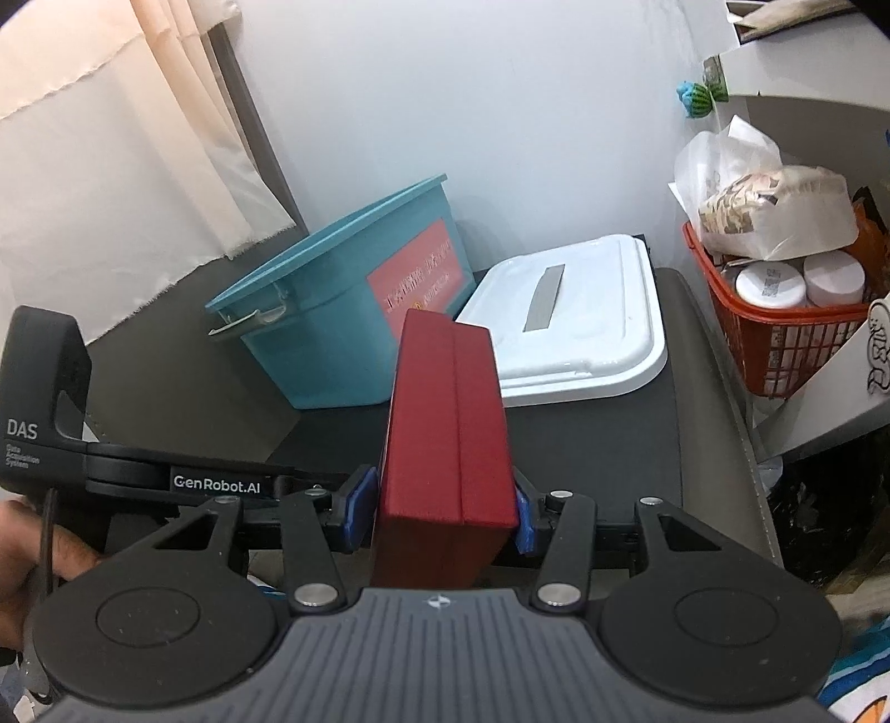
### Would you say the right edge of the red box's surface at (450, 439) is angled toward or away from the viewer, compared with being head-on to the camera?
Away.

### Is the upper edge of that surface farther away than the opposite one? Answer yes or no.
Yes.

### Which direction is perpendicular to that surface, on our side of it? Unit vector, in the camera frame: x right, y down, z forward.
x=0.18, y=-0.80, z=-0.57

